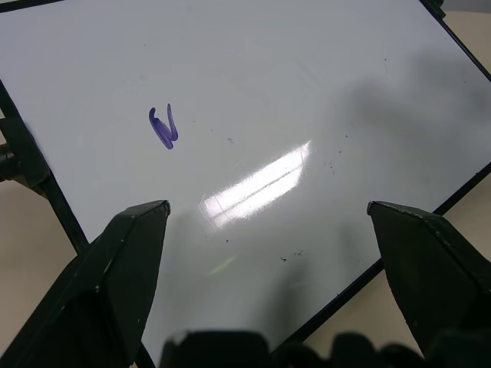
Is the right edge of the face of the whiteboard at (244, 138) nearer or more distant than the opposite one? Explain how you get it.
Normal (right, down, forward): [0.24, -0.35, -0.91]
Result: more distant
